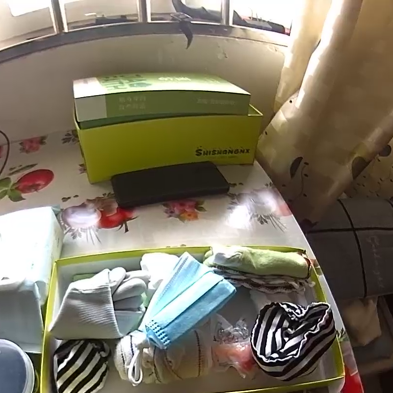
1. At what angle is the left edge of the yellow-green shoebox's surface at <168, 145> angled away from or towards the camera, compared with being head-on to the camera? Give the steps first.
Normal (right, down, forward): x=0.32, y=0.62, z=-0.72
Result: towards the camera by 18°
